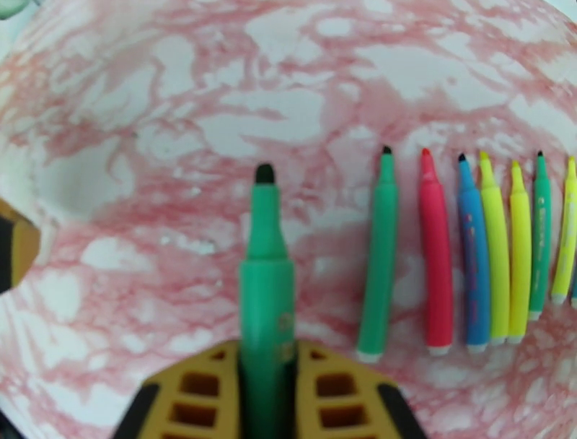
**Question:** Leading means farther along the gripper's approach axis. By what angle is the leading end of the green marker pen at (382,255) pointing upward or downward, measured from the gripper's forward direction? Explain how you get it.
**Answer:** Ends: upper (386,146); lower (367,362)
Axis, lower to upper (right, down, forward): x=0.12, y=-0.97, z=0.20
Fingers: x=-0.05, y=-0.49, z=0.87
Result: 49 degrees upward

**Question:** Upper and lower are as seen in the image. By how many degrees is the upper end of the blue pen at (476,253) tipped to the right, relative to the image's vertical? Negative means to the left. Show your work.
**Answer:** Ends: upper (460,154); lower (476,352)
Result: -5

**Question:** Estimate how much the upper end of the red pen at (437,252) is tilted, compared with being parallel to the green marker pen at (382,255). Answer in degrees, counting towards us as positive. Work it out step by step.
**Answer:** Ends: upper (423,149); lower (437,355)
Axis, lower to upper (right, down, forward): x=-0.02, y=-0.98, z=0.22
Other ends: upper (386,146); lower (367,362)
Other axis, lower to upper: x=0.12, y=-0.97, z=0.20
Result: 3

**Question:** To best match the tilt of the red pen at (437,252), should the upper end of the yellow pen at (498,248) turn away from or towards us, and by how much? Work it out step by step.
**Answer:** Ends: upper (482,152); lower (498,344)
Axis, lower to upper (right, down, forward): x=0.00, y=-0.97, z=0.23
Other ends: upper (423,149); lower (437,355)
Other axis, lower to upper: x=-0.02, y=-0.98, z=0.22
Result: turn it 1 degree towards us

